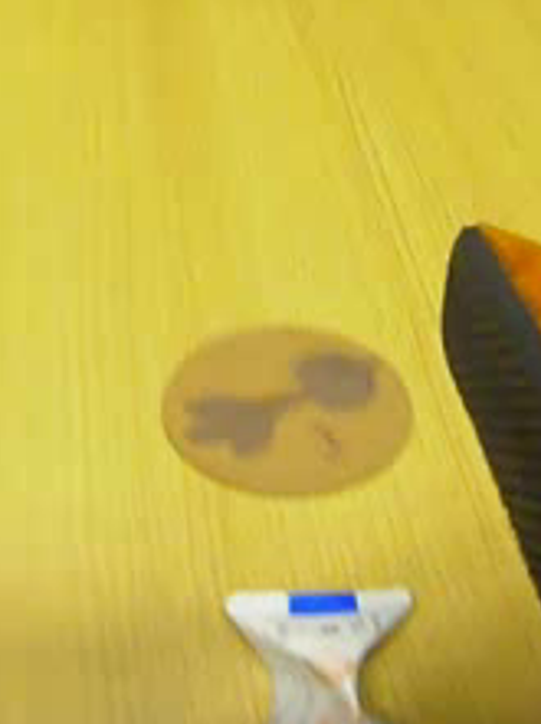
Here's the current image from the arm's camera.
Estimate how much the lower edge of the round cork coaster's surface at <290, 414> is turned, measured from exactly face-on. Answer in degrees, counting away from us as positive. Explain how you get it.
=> Normal (right, down, forward): x=0.10, y=-0.60, z=-0.79
Result: -34
